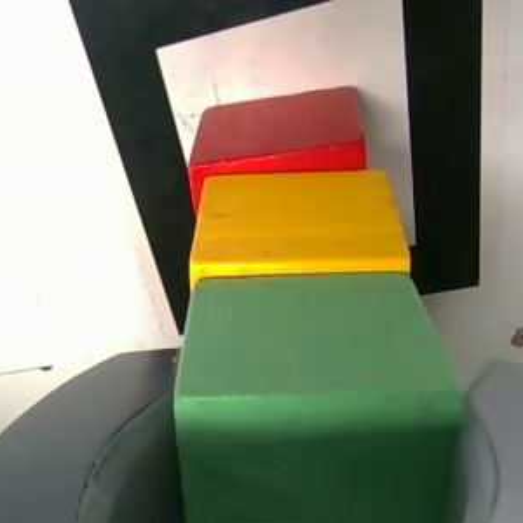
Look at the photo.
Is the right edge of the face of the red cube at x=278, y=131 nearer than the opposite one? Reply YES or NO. YES
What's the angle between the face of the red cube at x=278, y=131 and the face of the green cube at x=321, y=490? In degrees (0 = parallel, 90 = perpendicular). 76°
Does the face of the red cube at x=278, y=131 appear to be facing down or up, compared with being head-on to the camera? up
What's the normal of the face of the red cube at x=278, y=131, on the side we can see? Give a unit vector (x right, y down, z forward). x=-0.11, y=-0.86, z=-0.49
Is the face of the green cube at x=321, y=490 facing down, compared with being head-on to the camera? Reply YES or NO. YES
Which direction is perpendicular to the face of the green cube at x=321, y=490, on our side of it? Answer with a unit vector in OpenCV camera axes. x=-0.01, y=0.27, z=-0.96
